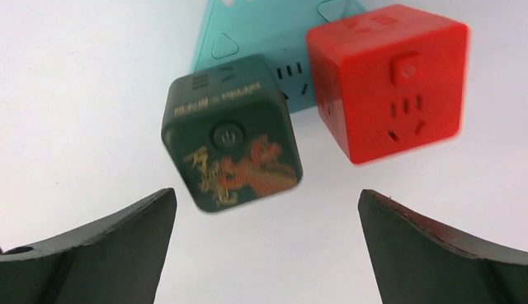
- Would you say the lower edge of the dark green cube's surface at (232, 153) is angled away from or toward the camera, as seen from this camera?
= away from the camera
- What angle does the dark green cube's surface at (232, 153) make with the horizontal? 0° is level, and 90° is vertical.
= 8°
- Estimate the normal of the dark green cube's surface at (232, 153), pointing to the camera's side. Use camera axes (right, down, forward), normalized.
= x=0.08, y=0.48, z=-0.88
